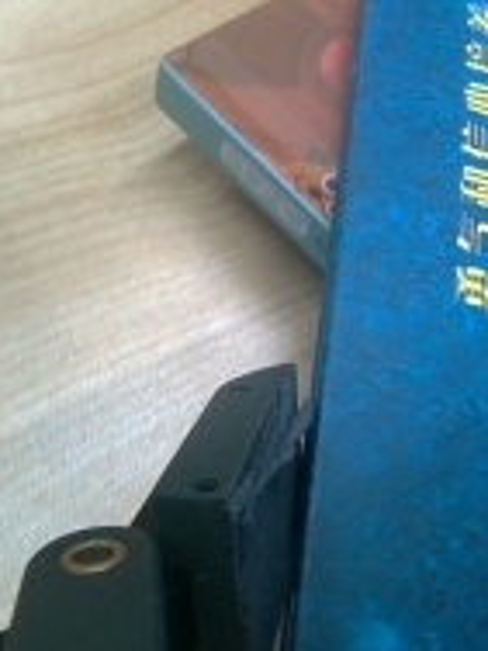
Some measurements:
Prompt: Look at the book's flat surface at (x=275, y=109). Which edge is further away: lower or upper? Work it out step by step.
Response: Normal (right, down, forward): (0.13, -0.44, -0.89)
Result: upper

